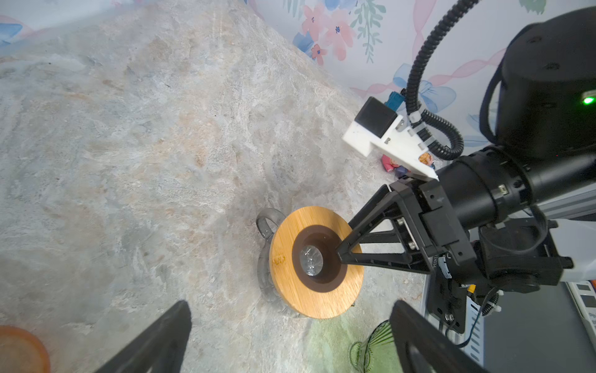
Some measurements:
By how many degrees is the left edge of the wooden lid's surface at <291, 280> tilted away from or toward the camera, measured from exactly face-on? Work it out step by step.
Normal (right, down, forward): [0.31, -0.42, -0.85]
Result: Toward the camera by 17°.

